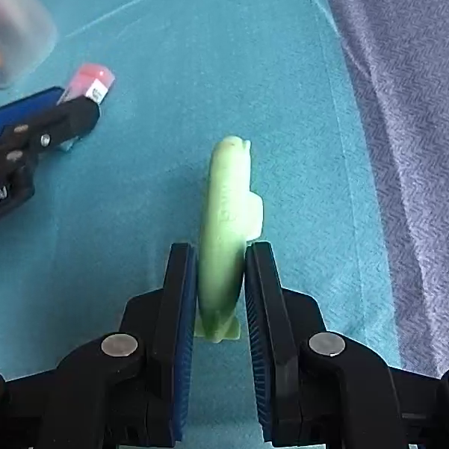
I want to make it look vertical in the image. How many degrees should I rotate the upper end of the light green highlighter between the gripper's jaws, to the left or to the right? turn it 7 degrees to the left
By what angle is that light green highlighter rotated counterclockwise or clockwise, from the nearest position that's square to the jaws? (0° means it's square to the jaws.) 9 degrees clockwise
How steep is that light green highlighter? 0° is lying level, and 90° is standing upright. 5 degrees
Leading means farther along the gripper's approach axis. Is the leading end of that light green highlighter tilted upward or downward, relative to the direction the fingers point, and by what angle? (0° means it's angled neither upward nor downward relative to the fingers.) 49 degrees upward
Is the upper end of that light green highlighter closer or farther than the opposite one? farther
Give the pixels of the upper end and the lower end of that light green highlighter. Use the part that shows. [236, 136] and [212, 341]
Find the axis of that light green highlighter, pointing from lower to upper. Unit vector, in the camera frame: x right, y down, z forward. (0.11, -0.96, 0.26)
